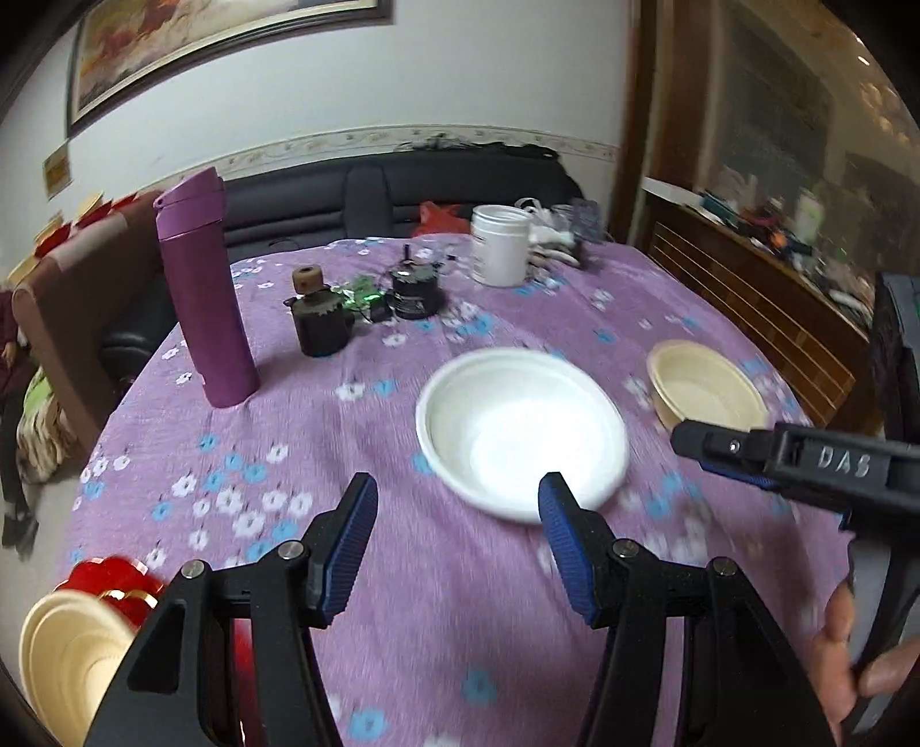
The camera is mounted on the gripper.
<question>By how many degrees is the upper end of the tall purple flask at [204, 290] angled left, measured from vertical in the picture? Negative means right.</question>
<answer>11</answer>
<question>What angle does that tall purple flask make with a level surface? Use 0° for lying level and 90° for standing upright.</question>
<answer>81°.</answer>
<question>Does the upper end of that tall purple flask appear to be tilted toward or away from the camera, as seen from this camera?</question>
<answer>Toward the camera.</answer>
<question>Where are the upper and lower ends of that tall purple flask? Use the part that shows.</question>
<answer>[190, 172] and [236, 405]</answer>
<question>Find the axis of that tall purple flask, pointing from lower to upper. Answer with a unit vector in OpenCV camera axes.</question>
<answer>x=0.05, y=-0.85, z=-0.53</answer>
